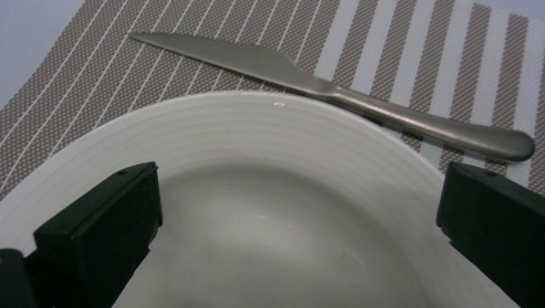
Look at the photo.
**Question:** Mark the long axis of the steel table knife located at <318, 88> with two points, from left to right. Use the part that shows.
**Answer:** <131, 22> and <526, 163>

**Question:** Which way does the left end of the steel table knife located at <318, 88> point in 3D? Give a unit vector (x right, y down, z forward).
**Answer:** [-0.93, -0.36, 0.10]

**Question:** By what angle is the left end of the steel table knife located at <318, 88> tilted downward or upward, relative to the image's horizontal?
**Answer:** up by 20°

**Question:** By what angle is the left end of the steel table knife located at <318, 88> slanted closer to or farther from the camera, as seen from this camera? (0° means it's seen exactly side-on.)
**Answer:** farther by 3°

